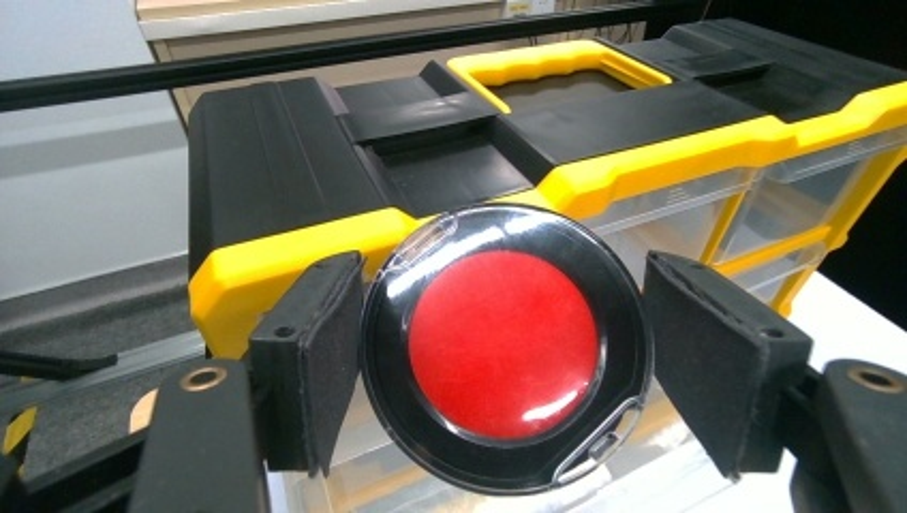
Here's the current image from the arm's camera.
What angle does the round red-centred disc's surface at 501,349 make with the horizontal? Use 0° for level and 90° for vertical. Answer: 30°
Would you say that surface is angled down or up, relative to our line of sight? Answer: up
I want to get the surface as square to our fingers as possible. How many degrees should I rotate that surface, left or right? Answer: turn it left by 1°
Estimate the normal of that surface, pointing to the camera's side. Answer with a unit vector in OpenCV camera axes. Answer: [0.01, -0.33, -0.94]
